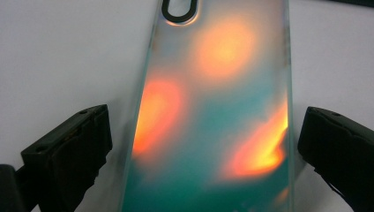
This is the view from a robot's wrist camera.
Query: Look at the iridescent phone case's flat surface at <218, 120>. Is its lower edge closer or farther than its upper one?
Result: Closer.
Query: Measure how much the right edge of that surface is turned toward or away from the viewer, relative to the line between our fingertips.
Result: Toward the viewer by 3°.
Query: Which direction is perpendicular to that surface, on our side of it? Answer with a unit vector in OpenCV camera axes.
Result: [-0.04, -0.28, -0.96]
